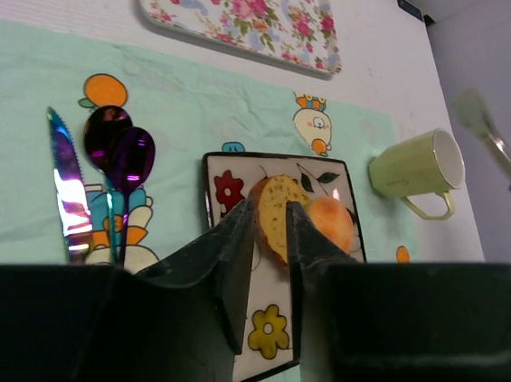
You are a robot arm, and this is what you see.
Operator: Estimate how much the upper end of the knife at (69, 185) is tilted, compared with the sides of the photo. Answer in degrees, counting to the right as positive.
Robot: -10
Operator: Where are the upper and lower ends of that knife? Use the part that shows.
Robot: (56, 107) and (82, 262)
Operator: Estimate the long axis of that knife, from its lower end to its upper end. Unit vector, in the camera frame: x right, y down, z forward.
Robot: x=-0.22, y=-0.97, z=0.06
